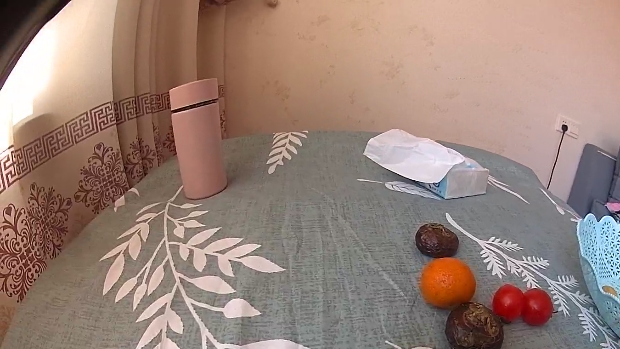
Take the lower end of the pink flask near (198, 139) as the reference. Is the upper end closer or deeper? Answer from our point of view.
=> closer
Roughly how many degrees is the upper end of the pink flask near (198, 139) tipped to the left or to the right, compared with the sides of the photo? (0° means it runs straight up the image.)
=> 7 degrees to the left
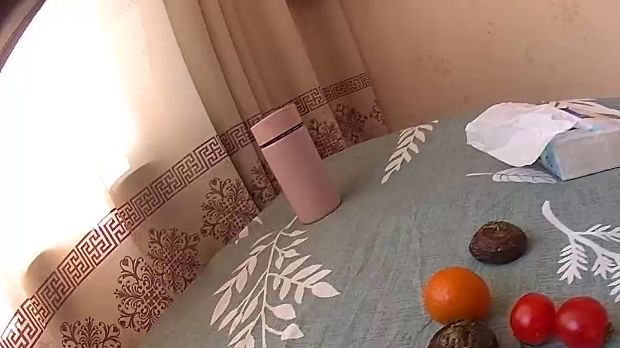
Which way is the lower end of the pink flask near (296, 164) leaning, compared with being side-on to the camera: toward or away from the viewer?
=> away from the viewer
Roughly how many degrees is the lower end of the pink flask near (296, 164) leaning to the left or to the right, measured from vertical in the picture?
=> 26 degrees to the right
